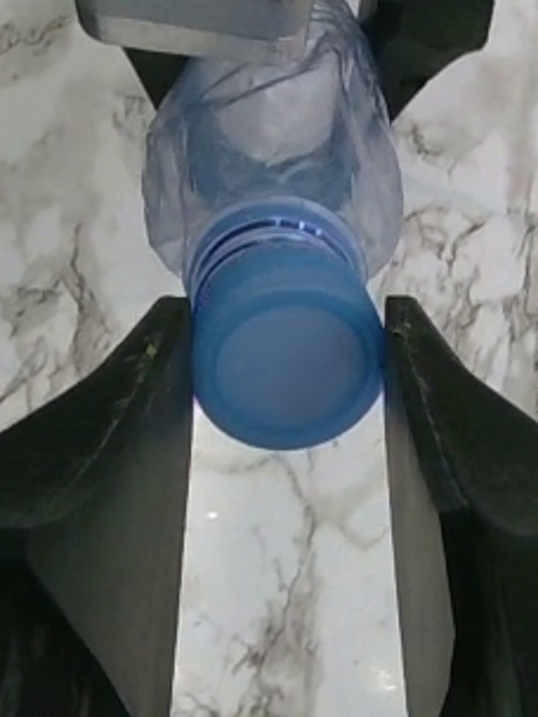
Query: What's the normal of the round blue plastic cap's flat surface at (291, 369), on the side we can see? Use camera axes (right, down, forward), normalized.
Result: [0.10, 0.46, -0.88]
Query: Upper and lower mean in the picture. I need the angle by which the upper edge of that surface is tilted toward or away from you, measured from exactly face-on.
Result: Toward by 28 deg.
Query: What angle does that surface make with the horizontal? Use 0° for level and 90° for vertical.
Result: 20 deg.
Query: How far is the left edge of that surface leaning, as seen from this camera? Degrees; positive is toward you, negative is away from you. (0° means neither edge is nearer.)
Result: 8
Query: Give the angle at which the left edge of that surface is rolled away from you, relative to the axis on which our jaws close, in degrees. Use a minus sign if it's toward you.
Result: -9
